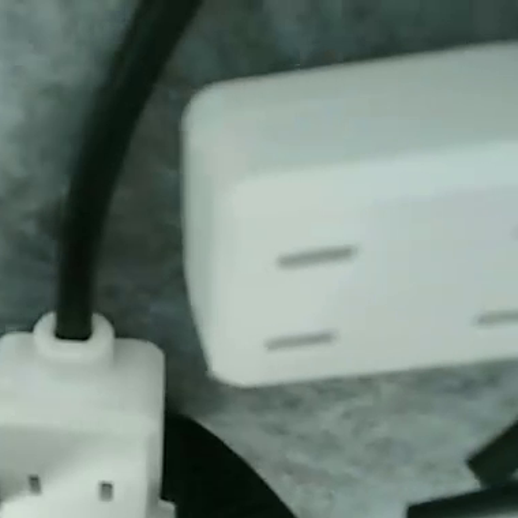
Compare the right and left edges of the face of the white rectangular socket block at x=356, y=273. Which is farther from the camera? The right edge
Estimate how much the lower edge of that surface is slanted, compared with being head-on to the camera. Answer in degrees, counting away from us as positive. 41
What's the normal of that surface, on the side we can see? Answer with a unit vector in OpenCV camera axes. x=0.14, y=0.62, z=-0.77
